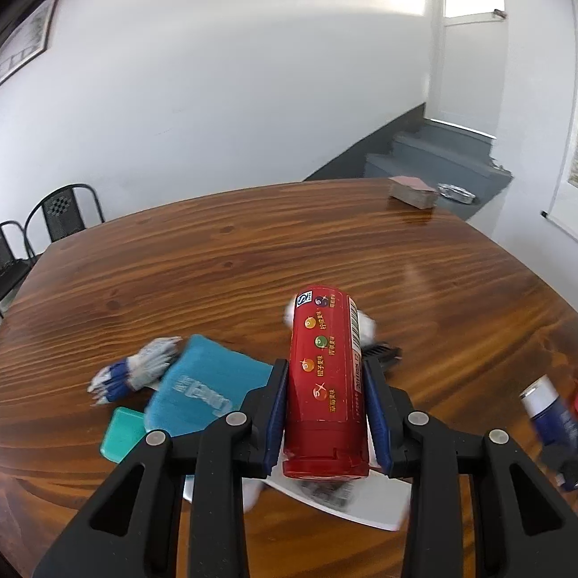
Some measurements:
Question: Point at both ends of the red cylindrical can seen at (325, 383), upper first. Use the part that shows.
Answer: (326, 285) and (324, 480)

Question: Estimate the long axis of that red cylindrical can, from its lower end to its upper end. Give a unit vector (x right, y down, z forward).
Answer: [0.09, -0.77, 0.64]

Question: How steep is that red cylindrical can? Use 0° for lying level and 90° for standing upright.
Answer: 12°

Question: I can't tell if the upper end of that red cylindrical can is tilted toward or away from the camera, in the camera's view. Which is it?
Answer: away

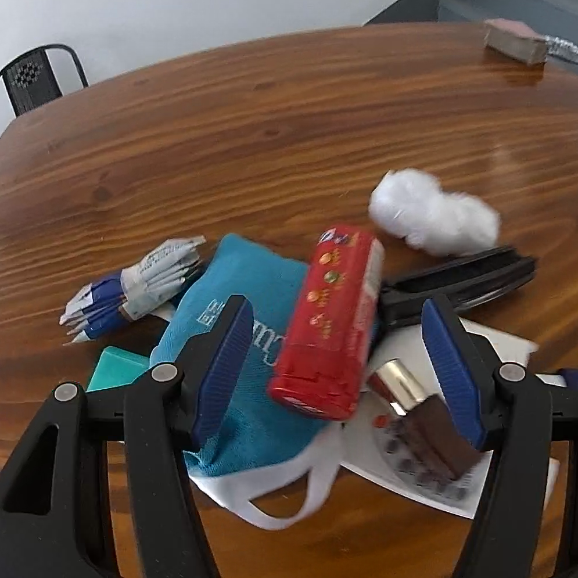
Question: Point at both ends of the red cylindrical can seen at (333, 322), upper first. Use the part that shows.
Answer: (357, 228) and (308, 415)

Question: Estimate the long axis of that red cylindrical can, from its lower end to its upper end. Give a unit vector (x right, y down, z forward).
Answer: [0.29, -0.77, 0.57]

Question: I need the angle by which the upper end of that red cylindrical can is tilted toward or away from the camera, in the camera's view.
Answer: away by 34°

